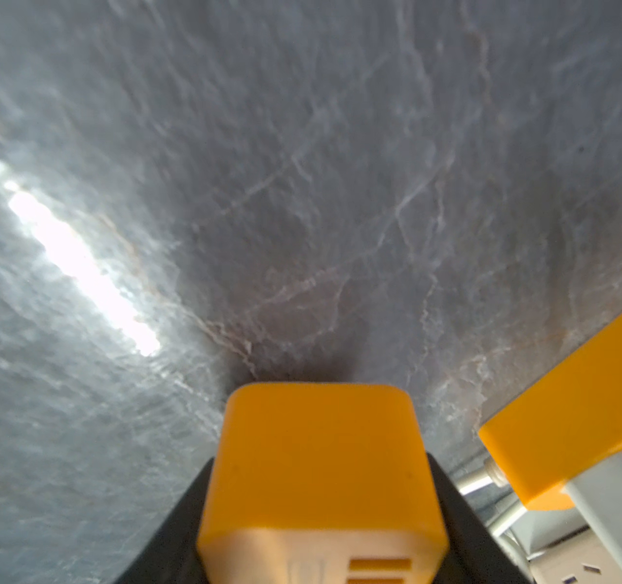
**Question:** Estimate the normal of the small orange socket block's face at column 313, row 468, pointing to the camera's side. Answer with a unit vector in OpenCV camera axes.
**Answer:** [0.04, -0.76, -0.65]

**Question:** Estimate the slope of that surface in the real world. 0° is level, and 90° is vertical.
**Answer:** 88°

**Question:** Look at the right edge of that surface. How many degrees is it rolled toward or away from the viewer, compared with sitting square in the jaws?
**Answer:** 2° away from the viewer

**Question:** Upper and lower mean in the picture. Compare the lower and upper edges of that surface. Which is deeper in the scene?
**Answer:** The upper edge

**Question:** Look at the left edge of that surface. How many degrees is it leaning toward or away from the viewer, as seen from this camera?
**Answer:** 3° toward the viewer

